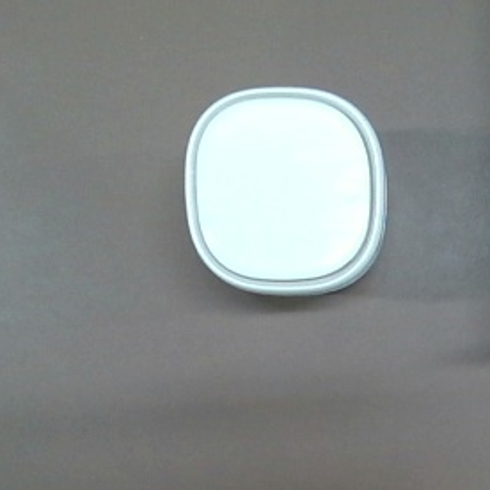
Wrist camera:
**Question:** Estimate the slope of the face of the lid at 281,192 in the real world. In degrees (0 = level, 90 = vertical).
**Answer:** 1°

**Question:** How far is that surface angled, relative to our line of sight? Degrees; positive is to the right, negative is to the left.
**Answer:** -10

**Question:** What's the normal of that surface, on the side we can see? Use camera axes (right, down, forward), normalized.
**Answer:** [-0.22, -0.06, -0.97]

